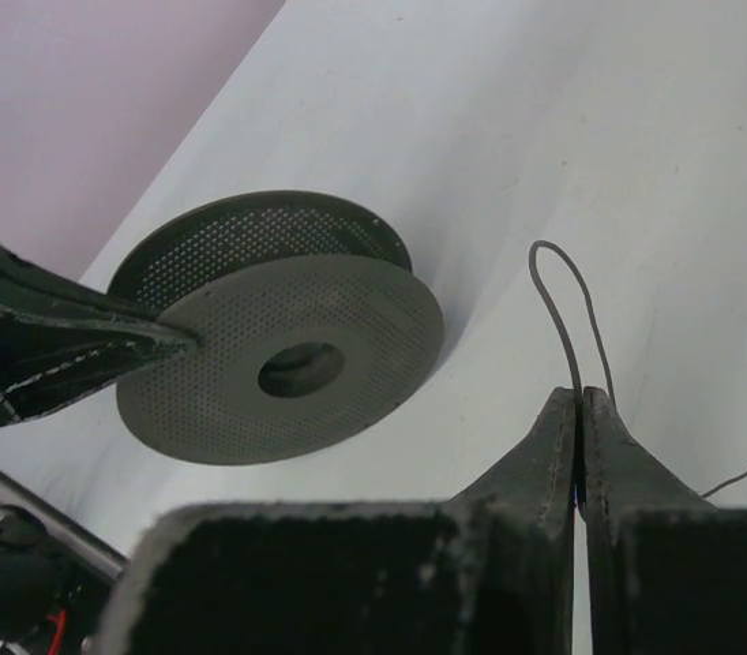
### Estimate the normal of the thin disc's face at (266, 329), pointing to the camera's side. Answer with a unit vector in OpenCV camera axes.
[0.34, 0.68, -0.65]

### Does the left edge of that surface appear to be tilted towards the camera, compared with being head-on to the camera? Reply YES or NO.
YES

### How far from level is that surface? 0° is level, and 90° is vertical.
90 degrees

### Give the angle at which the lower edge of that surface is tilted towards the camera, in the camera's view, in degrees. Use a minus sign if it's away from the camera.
-45

